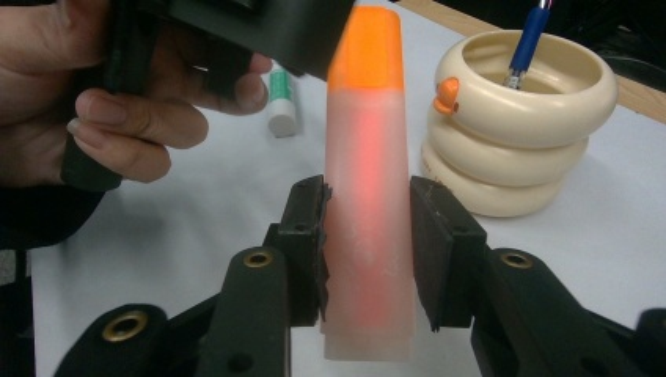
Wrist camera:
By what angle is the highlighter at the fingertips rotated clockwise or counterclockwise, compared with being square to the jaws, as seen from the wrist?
0 deg
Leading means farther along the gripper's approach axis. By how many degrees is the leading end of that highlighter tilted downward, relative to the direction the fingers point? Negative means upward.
-61
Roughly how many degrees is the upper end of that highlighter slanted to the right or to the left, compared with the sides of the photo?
left by 1 deg
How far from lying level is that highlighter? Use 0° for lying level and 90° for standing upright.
31 deg
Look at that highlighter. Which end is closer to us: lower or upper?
lower
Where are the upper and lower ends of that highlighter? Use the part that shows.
(366, 6) and (371, 360)
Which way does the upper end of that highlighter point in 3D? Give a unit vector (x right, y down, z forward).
[0.01, -0.98, 0.19]
